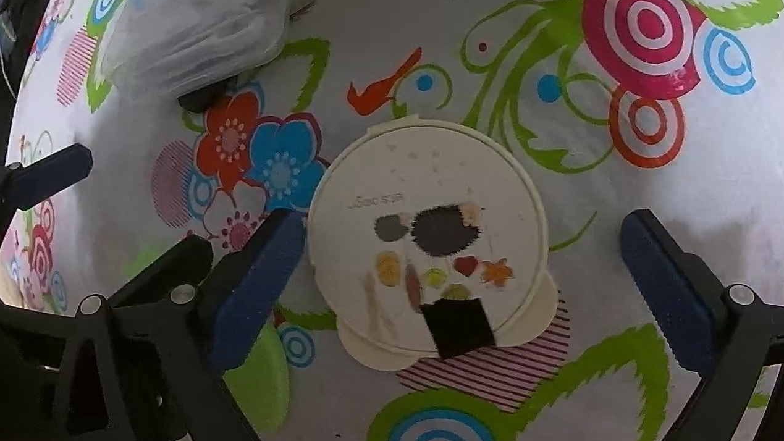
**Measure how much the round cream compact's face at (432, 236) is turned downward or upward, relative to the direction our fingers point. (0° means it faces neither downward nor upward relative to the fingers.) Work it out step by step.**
Normal (right, down, forward): (-0.24, 0.00, -0.97)
Fingers: (0.16, -0.53, 0.83)
Result: 32 degrees up

